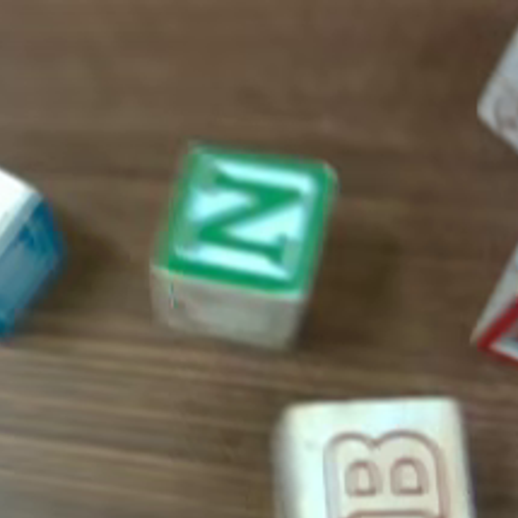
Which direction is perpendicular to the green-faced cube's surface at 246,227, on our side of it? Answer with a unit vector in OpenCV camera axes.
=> [0.04, -0.38, -0.92]
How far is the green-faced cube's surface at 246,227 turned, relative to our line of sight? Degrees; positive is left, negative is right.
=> -1
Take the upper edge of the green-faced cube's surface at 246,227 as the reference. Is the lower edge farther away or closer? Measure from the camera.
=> Closer
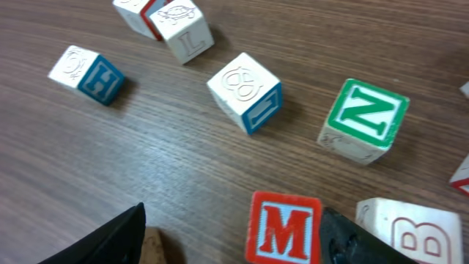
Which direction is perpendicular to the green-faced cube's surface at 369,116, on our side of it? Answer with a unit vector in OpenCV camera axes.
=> [-0.21, -0.32, -0.93]
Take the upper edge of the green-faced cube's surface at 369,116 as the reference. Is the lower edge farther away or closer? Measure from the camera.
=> Closer
